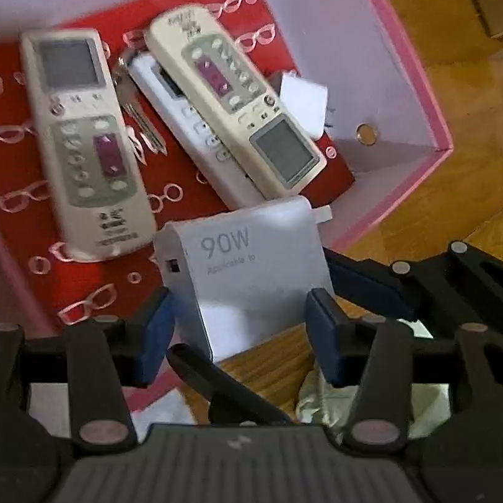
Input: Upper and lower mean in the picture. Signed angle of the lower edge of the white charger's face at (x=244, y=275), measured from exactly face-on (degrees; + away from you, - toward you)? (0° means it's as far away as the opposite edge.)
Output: -3
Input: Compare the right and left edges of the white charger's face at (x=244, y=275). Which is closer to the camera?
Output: Left
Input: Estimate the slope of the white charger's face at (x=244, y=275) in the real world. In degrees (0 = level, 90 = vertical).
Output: 6 degrees
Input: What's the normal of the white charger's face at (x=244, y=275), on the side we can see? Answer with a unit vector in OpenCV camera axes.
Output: x=0.46, y=-0.09, z=-0.88
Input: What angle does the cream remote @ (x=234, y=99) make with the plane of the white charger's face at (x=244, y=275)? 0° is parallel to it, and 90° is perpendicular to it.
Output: 2 degrees
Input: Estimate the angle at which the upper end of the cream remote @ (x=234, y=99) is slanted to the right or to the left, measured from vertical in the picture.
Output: 38 degrees left
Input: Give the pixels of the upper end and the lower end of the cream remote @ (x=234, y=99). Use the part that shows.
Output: (x=165, y=11) and (x=302, y=189)
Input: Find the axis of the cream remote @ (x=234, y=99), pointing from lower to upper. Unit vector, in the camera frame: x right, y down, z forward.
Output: x=-0.60, y=-0.78, z=-0.18
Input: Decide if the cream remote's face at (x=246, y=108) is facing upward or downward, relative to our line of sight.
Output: Up
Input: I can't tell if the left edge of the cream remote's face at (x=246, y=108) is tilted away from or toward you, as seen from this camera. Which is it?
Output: Toward
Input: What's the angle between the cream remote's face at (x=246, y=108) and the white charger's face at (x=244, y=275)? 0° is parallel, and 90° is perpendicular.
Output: 6 degrees
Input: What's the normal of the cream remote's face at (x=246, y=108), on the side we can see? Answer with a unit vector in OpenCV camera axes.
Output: x=0.50, y=-0.18, z=-0.85
